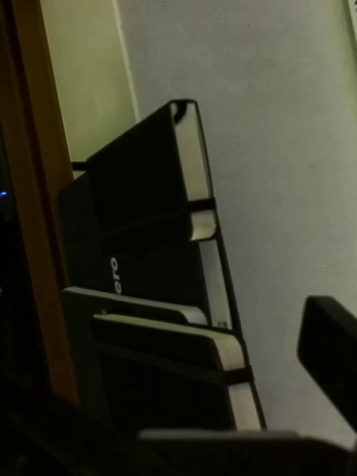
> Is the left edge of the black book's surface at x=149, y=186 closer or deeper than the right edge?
Deeper.
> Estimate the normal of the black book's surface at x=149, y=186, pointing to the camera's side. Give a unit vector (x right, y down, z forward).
(-0.84, 0.15, -0.51)
